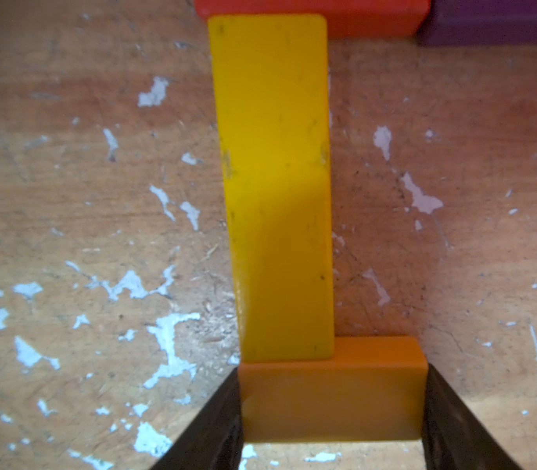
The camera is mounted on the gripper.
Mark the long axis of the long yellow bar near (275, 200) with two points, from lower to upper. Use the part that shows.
(290, 364) and (259, 9)
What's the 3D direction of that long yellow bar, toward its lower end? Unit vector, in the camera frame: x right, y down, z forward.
[0.10, 0.98, 0.19]
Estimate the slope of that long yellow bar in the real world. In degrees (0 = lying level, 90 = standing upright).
1 degree.
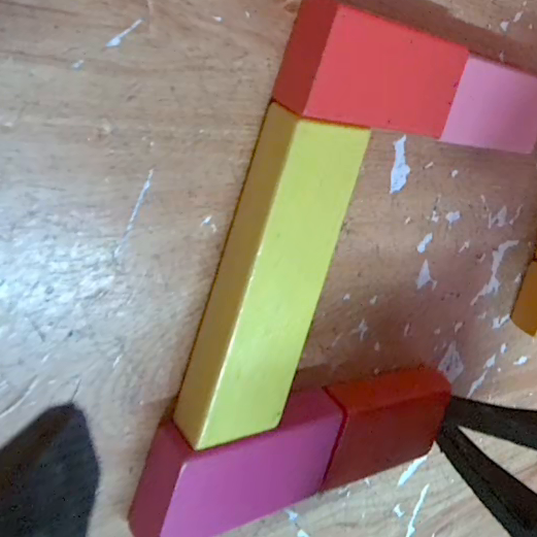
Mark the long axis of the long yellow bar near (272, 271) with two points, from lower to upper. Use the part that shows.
(217, 454) and (320, 112)
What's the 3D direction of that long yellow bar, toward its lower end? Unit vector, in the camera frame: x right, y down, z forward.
[-0.27, 0.89, 0.37]
